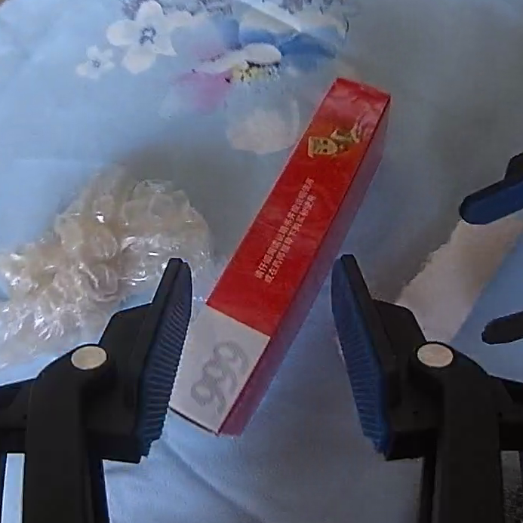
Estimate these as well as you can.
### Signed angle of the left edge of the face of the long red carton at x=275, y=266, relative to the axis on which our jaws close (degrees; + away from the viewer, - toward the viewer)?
1

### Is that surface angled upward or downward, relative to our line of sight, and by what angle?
up by 18 degrees

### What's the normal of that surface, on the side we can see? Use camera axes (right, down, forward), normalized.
[0.00, -0.32, -0.95]

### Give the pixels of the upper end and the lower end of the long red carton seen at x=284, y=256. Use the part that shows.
x=369, y=85 and x=193, y=422

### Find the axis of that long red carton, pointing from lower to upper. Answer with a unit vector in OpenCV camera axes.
[0.46, -0.85, 0.27]

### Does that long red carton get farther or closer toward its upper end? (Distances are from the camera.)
farther

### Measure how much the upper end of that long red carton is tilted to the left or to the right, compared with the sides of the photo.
right by 28 degrees

